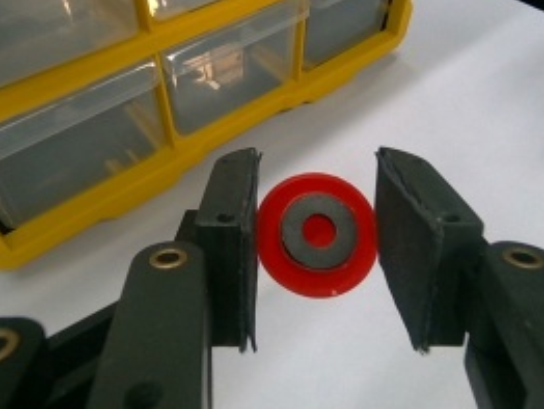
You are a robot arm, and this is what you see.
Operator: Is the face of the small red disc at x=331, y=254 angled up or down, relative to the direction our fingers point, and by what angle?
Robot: up by 31 deg
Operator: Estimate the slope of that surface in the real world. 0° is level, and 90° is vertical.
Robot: 28 deg
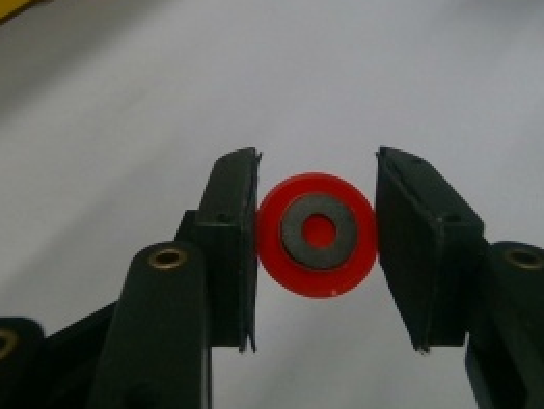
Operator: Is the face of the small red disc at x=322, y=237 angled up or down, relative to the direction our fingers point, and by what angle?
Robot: up by 23 deg
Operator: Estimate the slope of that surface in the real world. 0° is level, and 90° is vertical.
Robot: 26 deg
